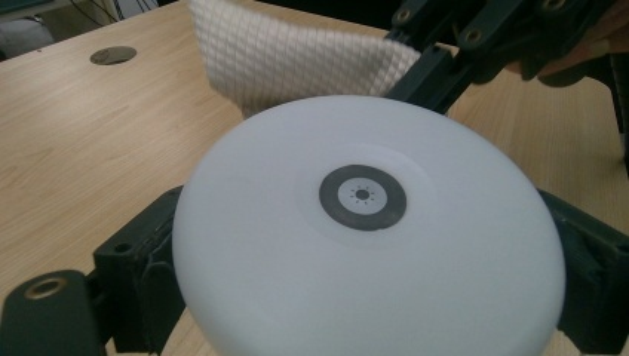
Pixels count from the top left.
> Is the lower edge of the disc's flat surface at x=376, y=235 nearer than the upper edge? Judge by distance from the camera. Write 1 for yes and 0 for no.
1
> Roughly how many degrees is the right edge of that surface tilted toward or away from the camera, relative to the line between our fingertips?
2° away
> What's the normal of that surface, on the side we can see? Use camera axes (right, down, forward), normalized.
[0.03, -0.71, -0.71]
